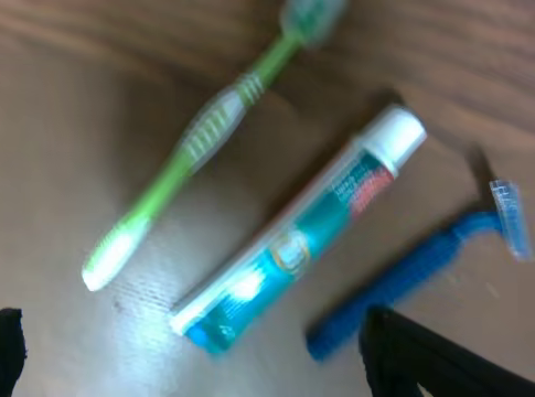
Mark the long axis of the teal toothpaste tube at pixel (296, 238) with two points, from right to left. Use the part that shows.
(417, 116) and (187, 346)
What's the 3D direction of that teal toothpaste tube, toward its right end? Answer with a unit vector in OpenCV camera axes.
x=0.68, y=-0.73, z=-0.05
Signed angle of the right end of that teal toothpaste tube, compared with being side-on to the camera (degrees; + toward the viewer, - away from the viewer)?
5
